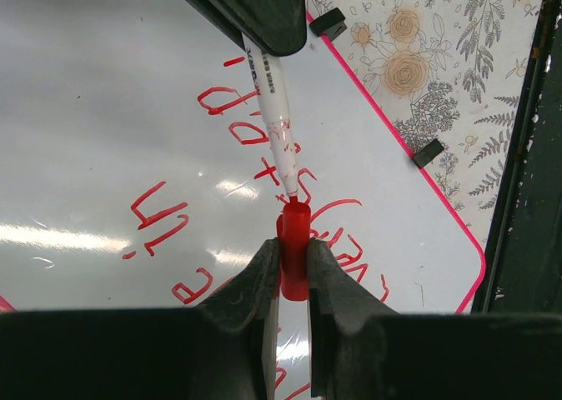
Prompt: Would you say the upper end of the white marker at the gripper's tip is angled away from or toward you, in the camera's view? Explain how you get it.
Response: Ends: upper (257,32); lower (293,196)
Axis, lower to upper (right, down, forward): x=-0.21, y=-0.87, z=-0.45
Result: Toward me.

